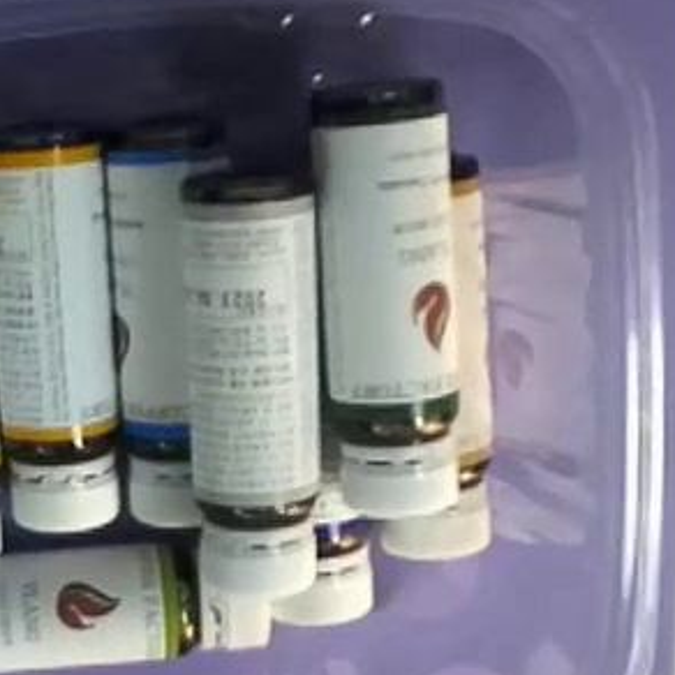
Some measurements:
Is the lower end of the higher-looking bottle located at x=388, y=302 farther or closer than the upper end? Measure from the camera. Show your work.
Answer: Ends: lower x=398, y=517; upper x=377, y=81
Axis, upper to lower (right, down, forward): (0.06, 0.98, 0.18)
Result: Farther.
